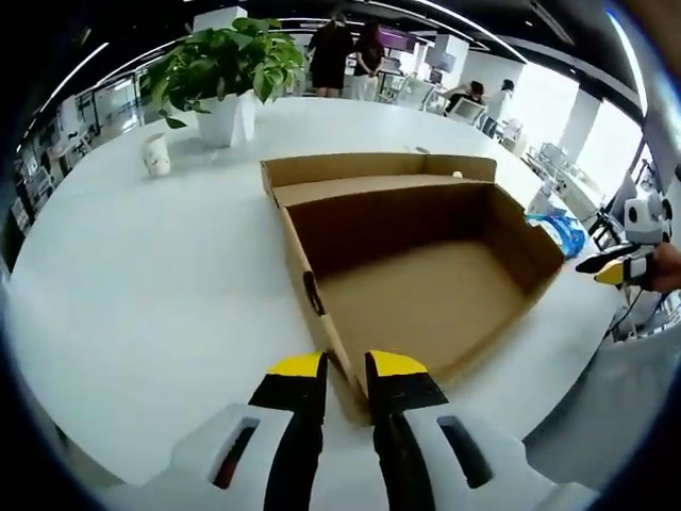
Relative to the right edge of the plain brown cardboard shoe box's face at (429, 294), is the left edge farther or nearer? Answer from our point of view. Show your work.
Normal (right, down, forward): [0.08, -0.64, -0.76]
Result: nearer
